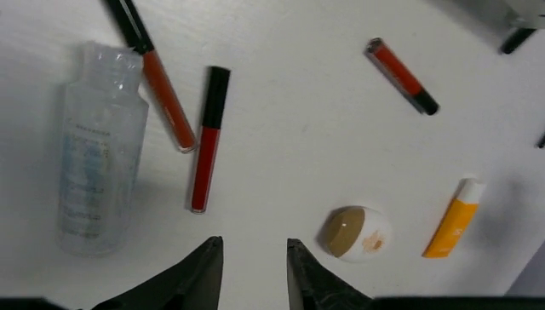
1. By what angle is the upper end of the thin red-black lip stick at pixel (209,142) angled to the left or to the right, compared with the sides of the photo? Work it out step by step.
Ends: upper (221,67); lower (198,213)
Result: 9° right
